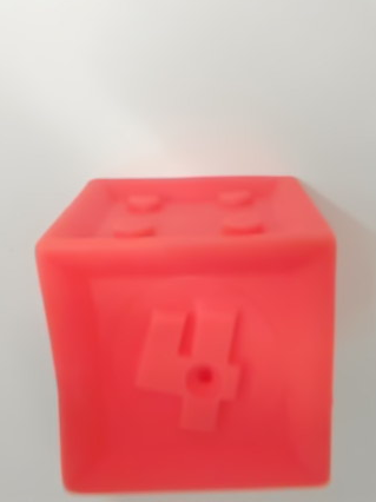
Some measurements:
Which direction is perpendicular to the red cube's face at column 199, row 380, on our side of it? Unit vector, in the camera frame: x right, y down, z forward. (-0.01, 0.25, -0.97)
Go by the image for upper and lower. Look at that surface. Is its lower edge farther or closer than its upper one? Farther.
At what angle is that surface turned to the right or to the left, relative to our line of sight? Right by 1°.
